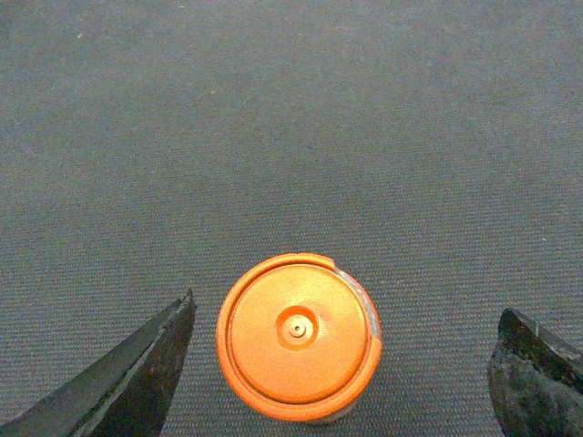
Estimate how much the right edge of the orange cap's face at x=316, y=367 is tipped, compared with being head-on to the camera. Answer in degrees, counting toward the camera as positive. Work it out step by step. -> Normal (right, down, forward): x=-0.09, y=-0.51, z=-0.85
Result: 2
